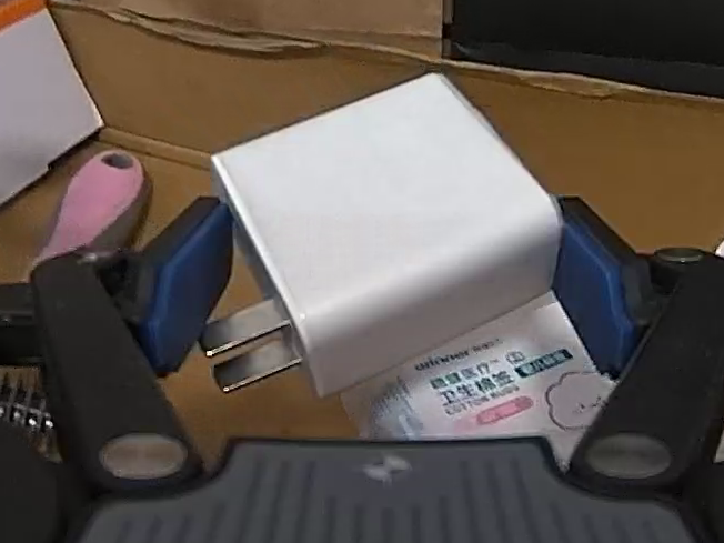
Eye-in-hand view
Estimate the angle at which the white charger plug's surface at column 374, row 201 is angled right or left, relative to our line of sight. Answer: 4 degrees left.
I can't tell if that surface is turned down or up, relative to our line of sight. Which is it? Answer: Up.
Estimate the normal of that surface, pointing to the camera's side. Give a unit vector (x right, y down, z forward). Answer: [-0.07, -0.60, -0.80]
